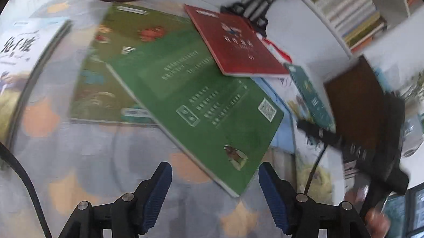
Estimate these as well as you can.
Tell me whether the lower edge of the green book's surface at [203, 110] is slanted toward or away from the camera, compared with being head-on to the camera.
toward

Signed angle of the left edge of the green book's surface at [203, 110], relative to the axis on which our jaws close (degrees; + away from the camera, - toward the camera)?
-24

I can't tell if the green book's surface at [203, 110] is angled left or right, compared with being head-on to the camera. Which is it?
right

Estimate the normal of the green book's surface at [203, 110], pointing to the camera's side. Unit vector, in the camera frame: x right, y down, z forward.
(0.41, -0.38, -0.83)

